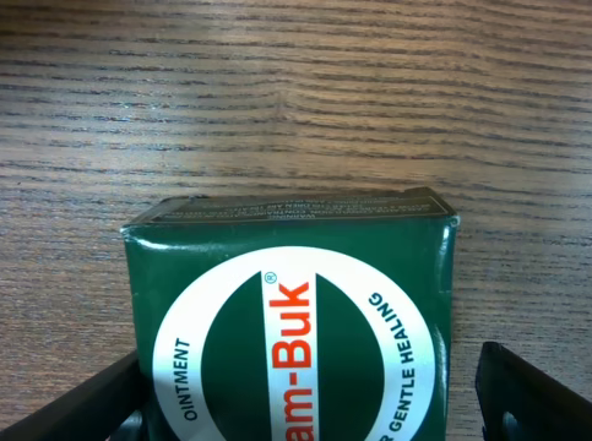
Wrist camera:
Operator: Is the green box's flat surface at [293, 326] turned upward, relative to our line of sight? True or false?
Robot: false
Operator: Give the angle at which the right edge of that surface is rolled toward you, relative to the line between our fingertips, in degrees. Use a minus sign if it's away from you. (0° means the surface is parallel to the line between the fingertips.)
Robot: -1
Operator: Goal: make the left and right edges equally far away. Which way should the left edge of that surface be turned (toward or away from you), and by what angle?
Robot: turn it toward me by 4°
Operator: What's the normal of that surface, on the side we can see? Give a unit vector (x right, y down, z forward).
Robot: x=-0.05, y=0.20, z=-0.98
